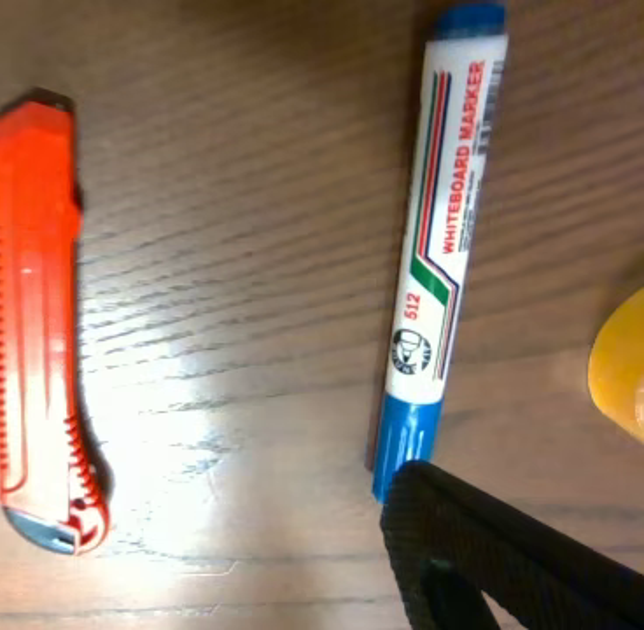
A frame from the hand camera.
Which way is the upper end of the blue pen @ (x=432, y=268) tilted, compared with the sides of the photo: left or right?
Right.
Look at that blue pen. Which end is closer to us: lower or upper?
The upper end.
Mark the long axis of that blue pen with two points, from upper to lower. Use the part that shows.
(x=472, y=4) and (x=395, y=505)
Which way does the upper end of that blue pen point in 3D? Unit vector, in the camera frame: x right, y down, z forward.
[0.06, -0.91, -0.40]
